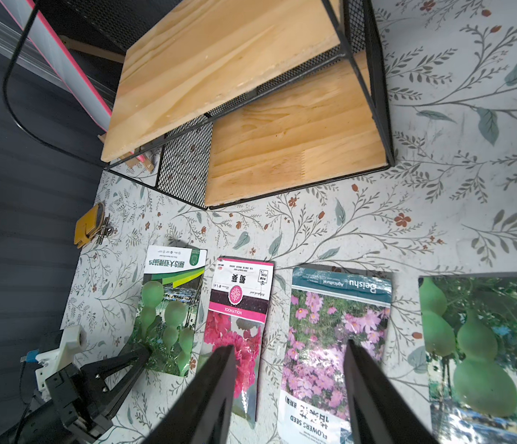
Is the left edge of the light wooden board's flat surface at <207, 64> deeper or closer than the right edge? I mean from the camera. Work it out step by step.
Normal (right, down, forward): (-0.61, -0.24, -0.75)
Result: deeper
